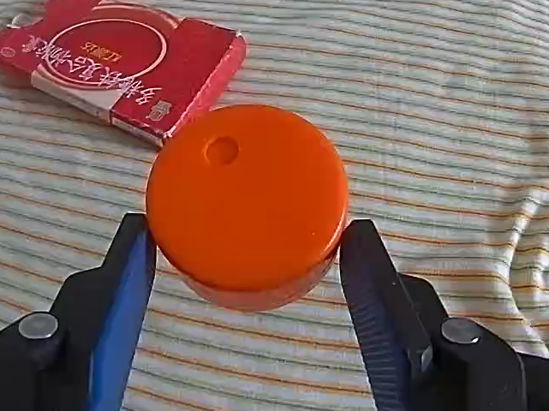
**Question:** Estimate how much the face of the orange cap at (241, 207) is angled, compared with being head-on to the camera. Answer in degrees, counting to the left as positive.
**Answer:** 5

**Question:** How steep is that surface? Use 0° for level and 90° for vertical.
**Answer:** 10 degrees.

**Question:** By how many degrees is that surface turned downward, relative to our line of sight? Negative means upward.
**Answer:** -18

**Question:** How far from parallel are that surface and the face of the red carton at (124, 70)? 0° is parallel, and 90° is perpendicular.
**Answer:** 8 degrees.

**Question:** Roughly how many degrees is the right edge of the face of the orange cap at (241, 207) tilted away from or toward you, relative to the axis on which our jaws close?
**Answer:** 4 degrees toward me.

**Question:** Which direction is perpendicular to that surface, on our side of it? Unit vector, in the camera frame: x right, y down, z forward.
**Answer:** x=-0.02, y=-0.31, z=-0.95

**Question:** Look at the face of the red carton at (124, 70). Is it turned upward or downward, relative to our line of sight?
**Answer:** Upward.

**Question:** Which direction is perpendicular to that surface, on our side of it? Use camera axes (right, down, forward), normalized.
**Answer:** x=-0.02, y=-0.44, z=-0.90

